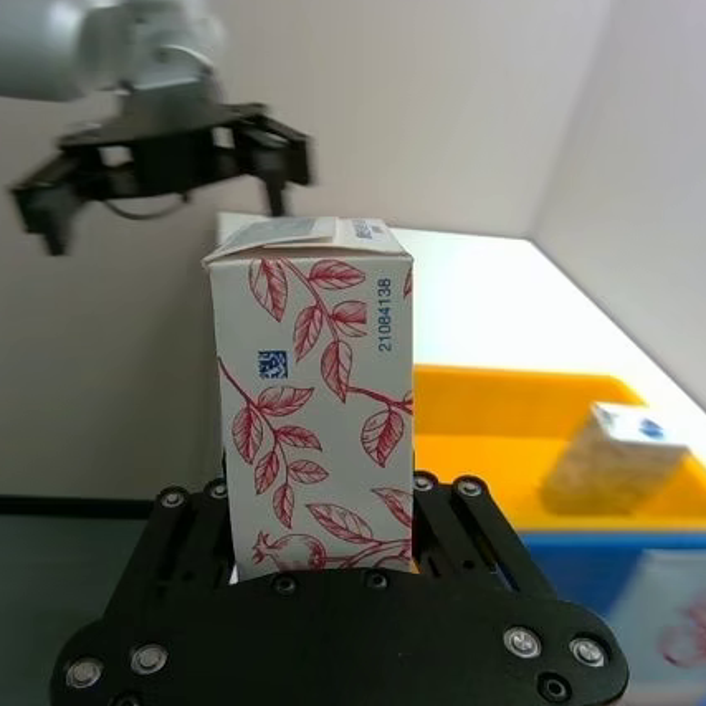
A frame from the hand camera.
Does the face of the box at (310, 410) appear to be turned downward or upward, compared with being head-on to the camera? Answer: Downward.
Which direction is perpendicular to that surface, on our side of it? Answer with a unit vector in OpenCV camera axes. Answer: (0.09, 0.28, -0.96)
